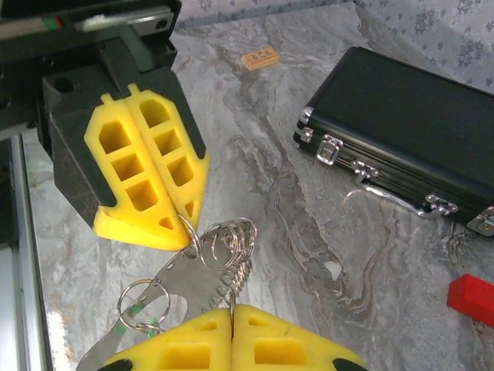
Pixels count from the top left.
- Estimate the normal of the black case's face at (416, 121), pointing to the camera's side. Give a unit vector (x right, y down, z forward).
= (0.10, -0.61, -0.79)
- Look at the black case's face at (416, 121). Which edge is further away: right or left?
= the right edge
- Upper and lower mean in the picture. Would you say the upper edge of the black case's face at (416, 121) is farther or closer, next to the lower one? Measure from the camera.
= farther
